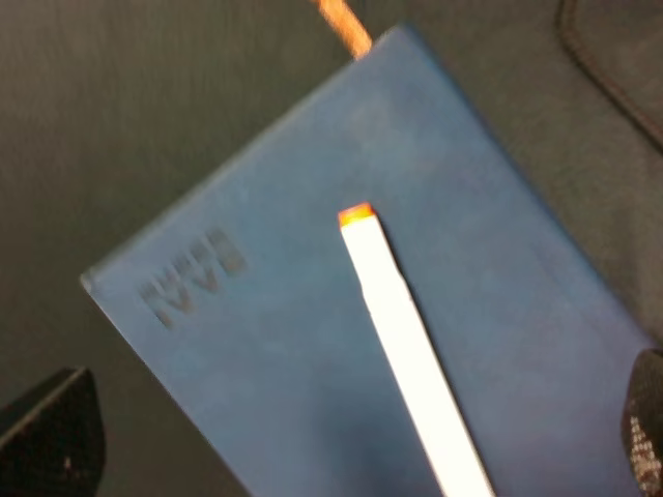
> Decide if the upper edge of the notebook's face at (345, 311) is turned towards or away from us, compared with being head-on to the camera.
Towards.
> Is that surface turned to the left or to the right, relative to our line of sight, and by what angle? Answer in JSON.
{"direction": "left", "degrees": 2}
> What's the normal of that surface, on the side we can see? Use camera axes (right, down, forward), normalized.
x=-0.06, y=0.07, z=-1.00
